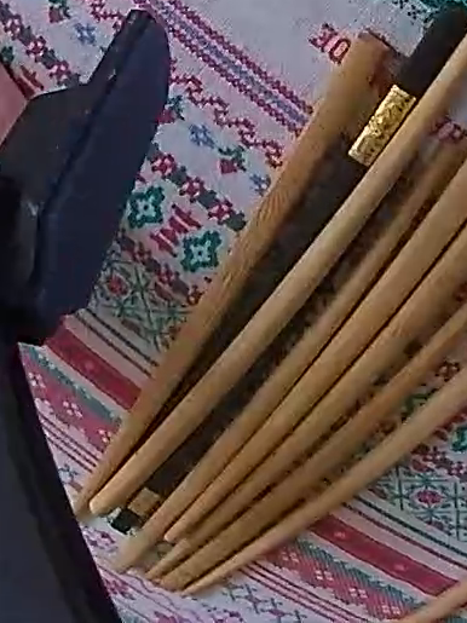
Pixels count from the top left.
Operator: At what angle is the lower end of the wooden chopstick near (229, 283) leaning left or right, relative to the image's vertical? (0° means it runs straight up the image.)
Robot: 33° left
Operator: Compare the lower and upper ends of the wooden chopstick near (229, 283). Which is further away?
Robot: the lower end
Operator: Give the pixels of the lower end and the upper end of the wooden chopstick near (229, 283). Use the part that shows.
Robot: (73, 513) and (379, 37)
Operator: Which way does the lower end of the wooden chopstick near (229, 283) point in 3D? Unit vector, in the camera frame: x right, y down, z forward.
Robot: [-0.42, 0.66, 0.63]
